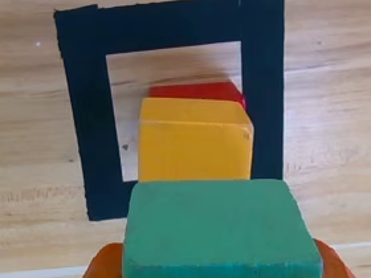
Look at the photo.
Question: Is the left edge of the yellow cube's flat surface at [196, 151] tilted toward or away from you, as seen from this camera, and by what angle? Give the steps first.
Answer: Normal (right, down, forward): x=0.03, y=0.25, z=-0.97
Result: Toward me by 3°.

